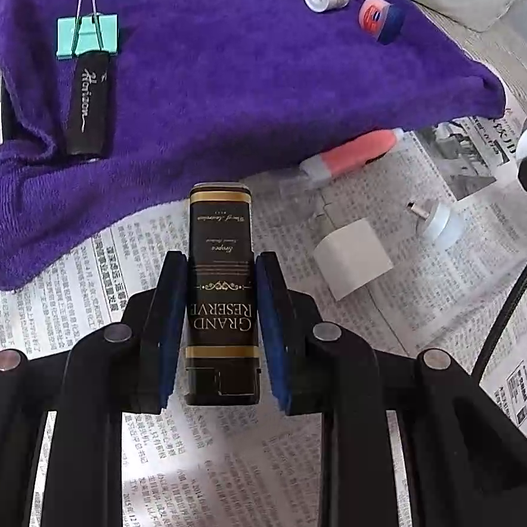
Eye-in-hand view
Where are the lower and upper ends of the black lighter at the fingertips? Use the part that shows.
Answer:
(224, 406) and (220, 183)
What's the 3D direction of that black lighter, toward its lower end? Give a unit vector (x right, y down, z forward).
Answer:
[0.06, 0.96, -0.28]
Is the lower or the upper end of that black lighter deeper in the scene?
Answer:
the upper end
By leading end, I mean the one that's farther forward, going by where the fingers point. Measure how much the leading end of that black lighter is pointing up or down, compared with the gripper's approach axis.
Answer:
43 deg up
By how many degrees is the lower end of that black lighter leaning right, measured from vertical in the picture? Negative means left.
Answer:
1
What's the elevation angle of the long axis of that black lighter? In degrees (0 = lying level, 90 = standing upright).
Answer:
3 deg
